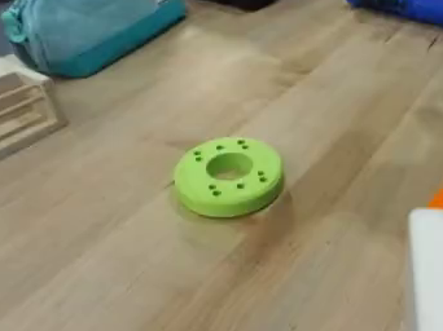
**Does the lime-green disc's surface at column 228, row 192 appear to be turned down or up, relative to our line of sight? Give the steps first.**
Normal (right, down, forward): (-0.13, -0.77, -0.63)
Result: up

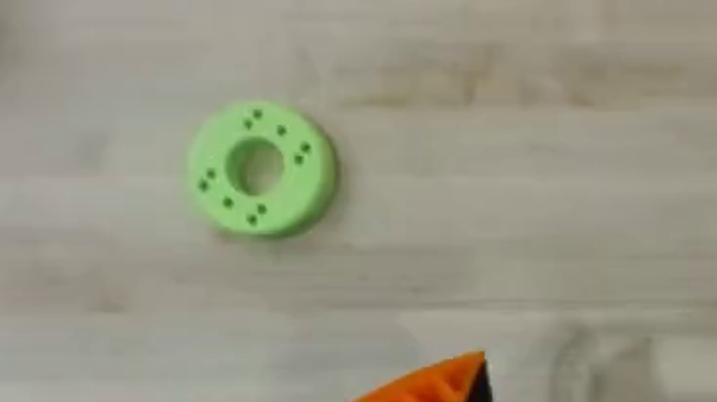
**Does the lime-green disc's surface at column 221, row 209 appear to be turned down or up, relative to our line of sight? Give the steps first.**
Normal (right, down, forward): (-0.35, -0.23, -0.91)
Result: up

